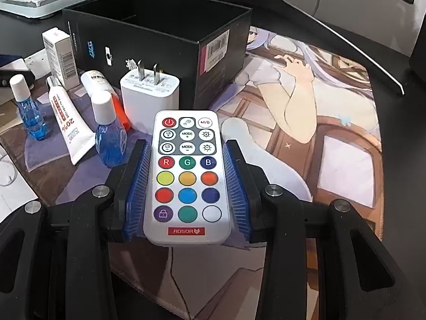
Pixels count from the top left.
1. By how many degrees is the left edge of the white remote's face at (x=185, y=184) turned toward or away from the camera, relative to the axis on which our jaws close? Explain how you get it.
Normal (right, down, forward): x=0.09, y=-0.55, z=-0.83
Line between the fingertips: x=0.99, y=-0.01, z=0.11
Result: 0 degrees.
